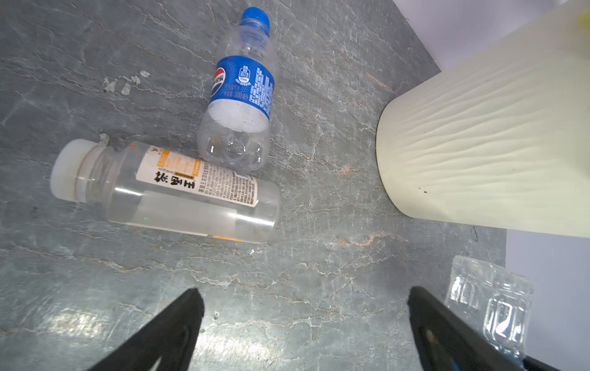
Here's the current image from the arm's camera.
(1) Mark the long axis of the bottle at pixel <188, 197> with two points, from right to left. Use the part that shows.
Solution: <277, 217> and <53, 166>
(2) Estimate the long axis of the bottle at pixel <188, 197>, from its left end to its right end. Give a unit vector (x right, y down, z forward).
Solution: [0.86, 0.26, 0.44]
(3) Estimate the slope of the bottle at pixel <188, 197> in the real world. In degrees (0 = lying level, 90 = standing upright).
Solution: 2°
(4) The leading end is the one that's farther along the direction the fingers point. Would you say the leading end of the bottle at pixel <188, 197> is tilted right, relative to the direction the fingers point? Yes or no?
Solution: Yes
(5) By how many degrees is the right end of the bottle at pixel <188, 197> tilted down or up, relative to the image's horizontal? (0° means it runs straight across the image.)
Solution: 13° down
